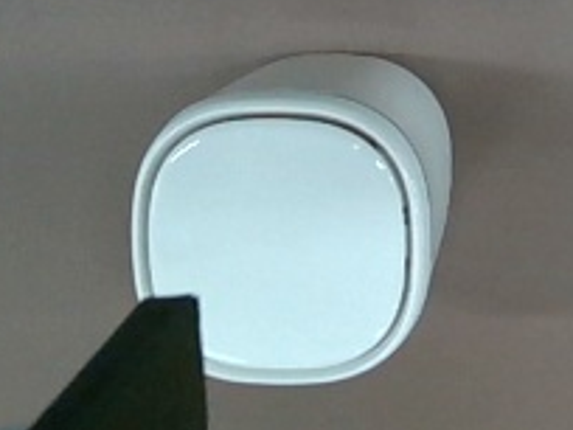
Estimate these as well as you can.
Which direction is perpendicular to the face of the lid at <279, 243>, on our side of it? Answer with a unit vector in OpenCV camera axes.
x=-0.25, y=0.35, z=-0.90
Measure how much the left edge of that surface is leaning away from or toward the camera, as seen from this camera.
16° away
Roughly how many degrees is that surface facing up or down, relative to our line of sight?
23° down
